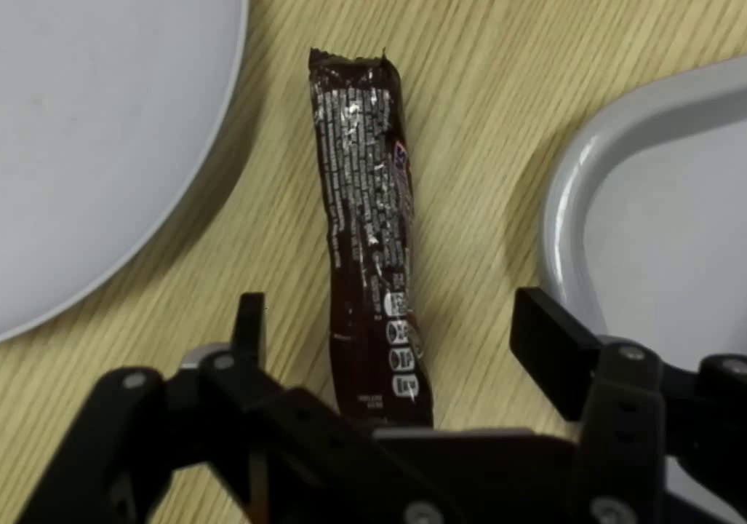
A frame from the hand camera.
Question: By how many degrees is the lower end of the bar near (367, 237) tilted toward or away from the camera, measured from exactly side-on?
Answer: Toward the camera by 8 degrees.

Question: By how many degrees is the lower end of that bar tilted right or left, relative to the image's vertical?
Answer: Right by 4 degrees.

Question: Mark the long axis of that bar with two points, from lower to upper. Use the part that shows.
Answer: (380, 427) and (354, 42)

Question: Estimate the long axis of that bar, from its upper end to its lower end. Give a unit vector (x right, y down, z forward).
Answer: (0.07, 0.99, -0.08)

